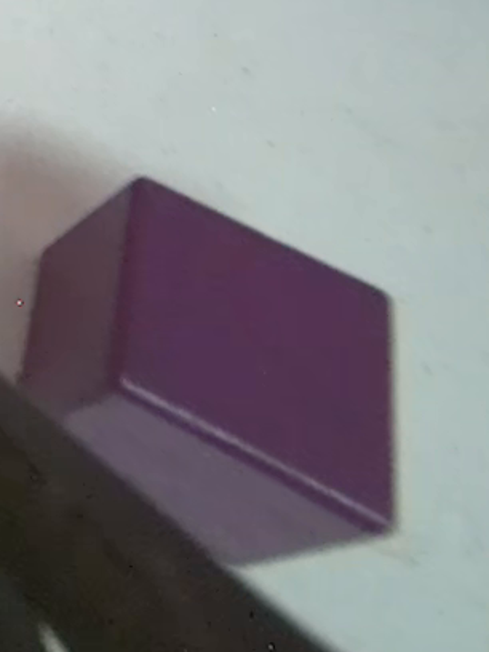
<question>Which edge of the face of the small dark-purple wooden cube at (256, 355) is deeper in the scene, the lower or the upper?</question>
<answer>Upper.</answer>
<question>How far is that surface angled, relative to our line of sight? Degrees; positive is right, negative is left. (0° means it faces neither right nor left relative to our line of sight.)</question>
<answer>33</answer>
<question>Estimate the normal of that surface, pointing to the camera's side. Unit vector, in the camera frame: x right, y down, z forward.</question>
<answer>(0.51, -0.31, -0.80)</answer>
